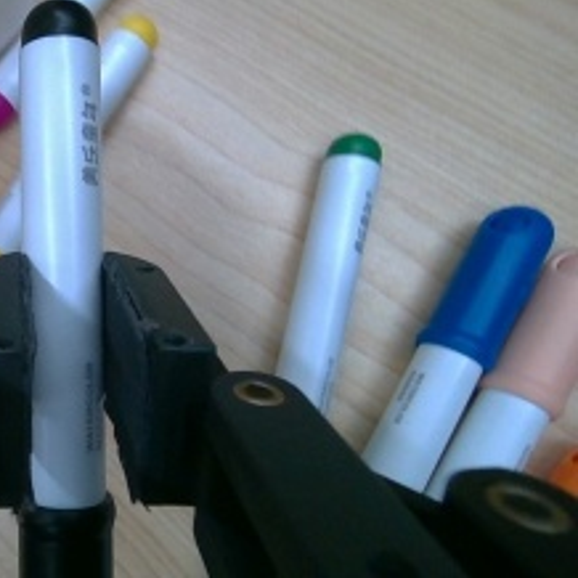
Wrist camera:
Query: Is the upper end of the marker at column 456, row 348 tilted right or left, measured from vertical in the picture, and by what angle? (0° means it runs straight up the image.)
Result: 27 deg right.
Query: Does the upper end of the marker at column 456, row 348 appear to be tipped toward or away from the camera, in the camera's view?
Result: Away.
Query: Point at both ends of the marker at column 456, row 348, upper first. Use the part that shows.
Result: column 528, row 208 and column 389, row 478
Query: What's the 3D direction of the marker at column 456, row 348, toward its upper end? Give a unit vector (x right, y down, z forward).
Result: (0.44, -0.85, 0.29)
